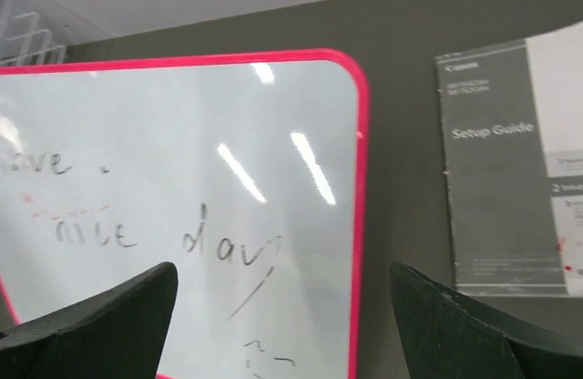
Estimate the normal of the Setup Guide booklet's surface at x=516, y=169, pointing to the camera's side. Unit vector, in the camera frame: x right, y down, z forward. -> [-0.33, -0.33, -0.88]
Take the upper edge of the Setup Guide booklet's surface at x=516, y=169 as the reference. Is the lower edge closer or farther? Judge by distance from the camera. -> closer
